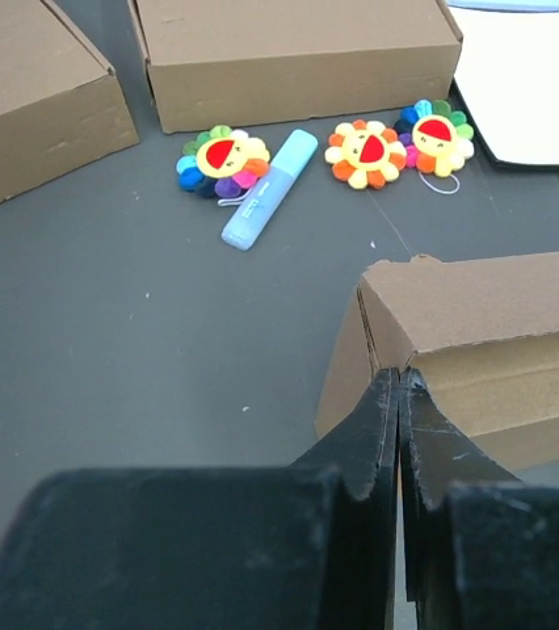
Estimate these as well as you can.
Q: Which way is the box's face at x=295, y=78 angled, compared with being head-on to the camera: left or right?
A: right
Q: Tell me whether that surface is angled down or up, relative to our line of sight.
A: down
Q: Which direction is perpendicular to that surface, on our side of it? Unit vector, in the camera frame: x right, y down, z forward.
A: (0.25, 0.82, -0.52)
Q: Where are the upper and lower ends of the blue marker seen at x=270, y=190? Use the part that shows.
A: x=308, y=133 and x=232, y=246
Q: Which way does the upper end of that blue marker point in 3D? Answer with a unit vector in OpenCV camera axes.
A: (0.46, -0.82, 0.33)
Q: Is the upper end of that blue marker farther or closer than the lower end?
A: farther
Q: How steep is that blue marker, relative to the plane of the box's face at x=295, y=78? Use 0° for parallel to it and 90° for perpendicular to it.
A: 47 degrees
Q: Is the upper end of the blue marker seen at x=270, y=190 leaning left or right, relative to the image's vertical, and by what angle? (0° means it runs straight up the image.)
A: 34 degrees right
